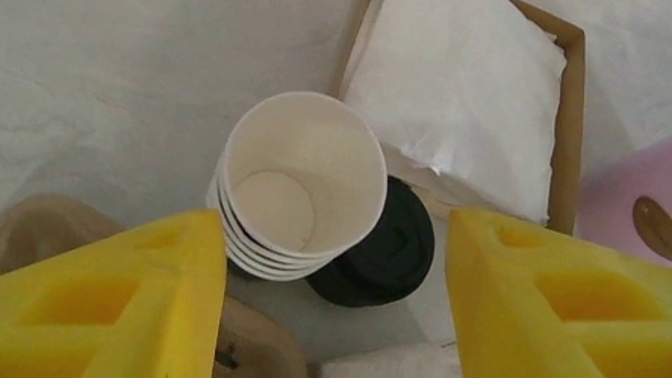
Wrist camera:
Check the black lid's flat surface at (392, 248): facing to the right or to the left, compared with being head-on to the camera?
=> right
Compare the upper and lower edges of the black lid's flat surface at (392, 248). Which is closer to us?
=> lower
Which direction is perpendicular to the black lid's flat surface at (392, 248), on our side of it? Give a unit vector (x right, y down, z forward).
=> [0.42, -0.22, -0.88]
